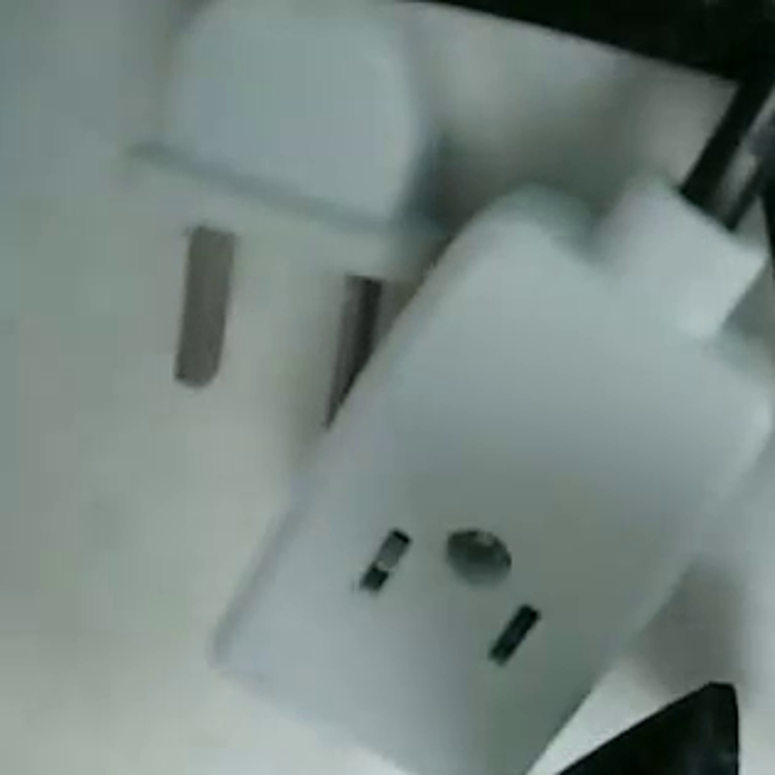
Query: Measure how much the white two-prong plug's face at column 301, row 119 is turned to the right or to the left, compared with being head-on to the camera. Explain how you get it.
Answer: Normal (right, down, forward): (-0.34, 0.29, -0.89)
Result: 24 deg to the left
